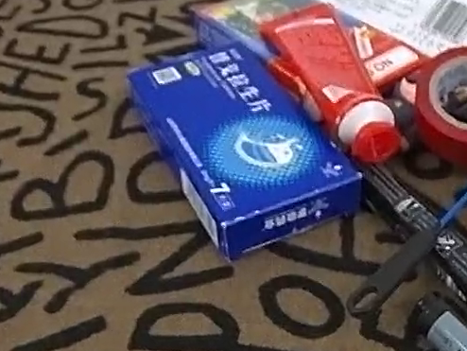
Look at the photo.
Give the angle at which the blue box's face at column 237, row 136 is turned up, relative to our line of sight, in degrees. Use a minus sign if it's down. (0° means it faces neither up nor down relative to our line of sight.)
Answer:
51
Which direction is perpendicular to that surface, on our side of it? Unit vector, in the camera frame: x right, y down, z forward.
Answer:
x=-0.05, y=-0.75, z=-0.66
